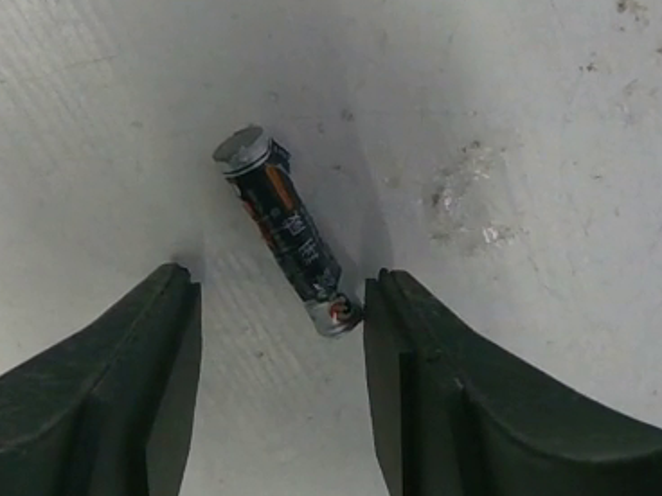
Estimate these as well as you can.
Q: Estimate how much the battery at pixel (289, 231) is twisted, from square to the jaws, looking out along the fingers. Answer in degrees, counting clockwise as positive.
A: -29
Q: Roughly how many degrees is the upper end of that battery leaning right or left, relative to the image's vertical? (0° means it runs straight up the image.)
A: left by 29°
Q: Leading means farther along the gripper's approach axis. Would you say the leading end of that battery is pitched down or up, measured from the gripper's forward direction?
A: up
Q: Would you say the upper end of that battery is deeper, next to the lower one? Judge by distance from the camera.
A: nope
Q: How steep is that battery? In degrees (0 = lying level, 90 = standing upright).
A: 1°
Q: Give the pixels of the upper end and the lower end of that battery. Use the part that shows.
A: (234, 133) and (345, 331)
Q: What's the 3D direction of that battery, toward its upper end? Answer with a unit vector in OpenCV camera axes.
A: x=-0.43, y=-0.78, z=-0.45
